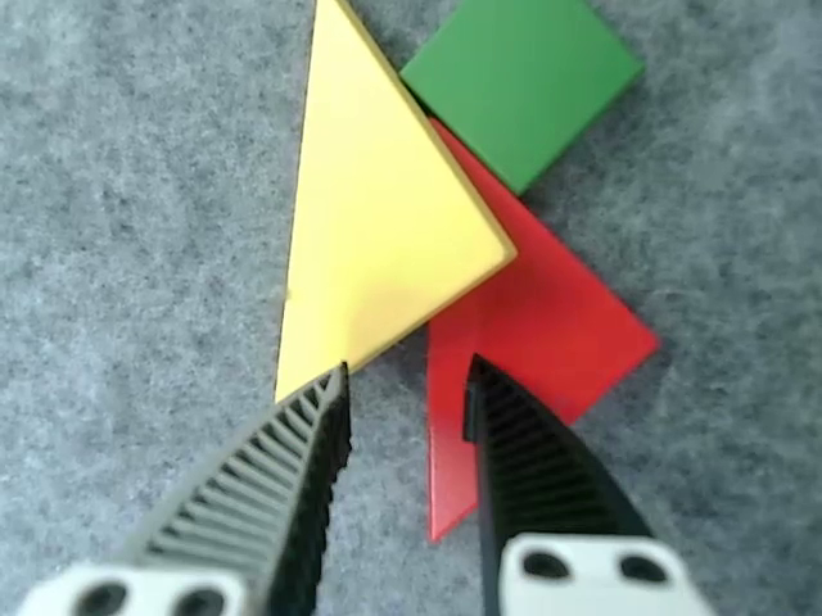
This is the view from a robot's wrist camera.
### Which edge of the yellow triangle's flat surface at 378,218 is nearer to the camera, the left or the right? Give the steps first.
Normal (right, down, forward): (-0.39, 0.13, -0.91)
Result: The right edge.

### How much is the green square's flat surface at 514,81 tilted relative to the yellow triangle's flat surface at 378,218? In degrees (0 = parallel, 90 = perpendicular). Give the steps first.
Normal (right, down, forward): (-0.08, 0.15, -0.99)
Other normal: (-0.39, 0.13, -0.91)
Result: 18 degrees.

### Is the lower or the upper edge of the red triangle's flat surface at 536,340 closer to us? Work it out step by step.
Normal (right, down, forward): (-0.13, 0.16, -0.98)
Result: The upper edge.

